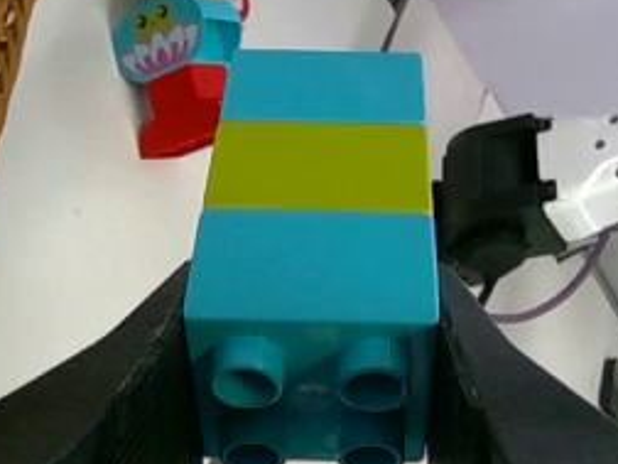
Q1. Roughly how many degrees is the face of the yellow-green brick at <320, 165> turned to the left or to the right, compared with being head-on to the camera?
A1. 0°

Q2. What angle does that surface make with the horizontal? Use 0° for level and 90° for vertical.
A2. 58°

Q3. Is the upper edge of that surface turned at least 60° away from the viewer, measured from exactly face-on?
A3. Nope

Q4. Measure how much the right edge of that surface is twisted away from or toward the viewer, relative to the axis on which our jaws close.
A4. Away by 1°

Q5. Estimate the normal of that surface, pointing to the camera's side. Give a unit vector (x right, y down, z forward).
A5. (-0.01, -0.70, -0.71)

